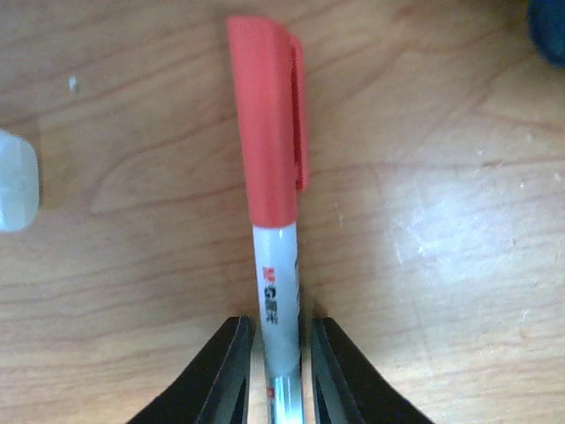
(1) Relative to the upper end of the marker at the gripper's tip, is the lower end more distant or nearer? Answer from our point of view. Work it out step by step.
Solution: Ends: lower (281, 423); upper (269, 14)
Axis, upper to lower (right, down, forward): x=0.02, y=0.95, z=0.30
Result: More distant.
